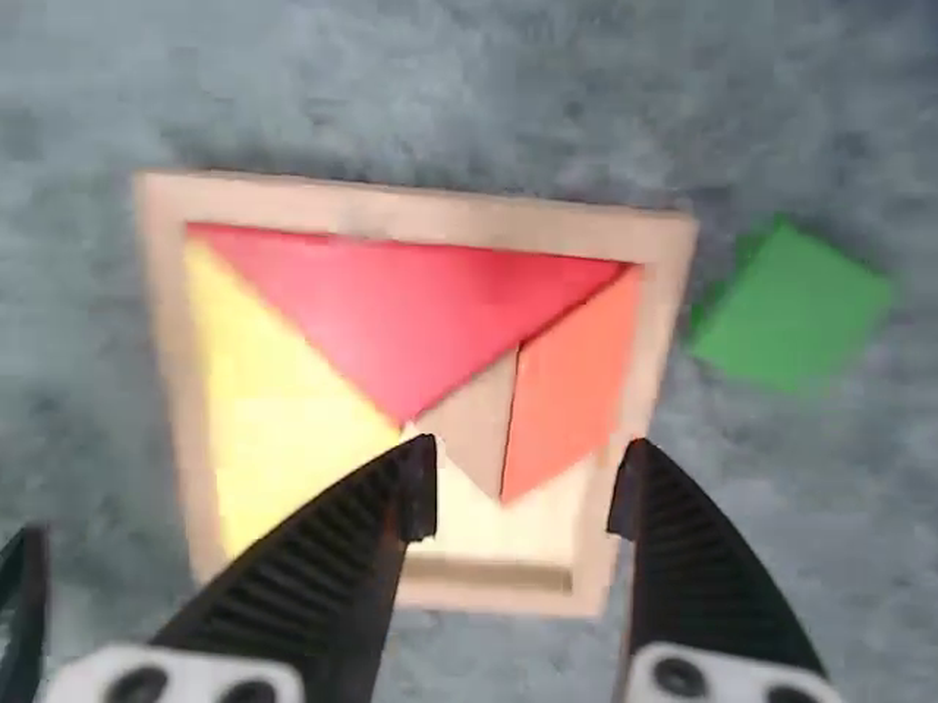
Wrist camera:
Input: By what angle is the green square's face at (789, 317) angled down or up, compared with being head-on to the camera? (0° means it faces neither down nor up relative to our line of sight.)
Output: 26 deg down
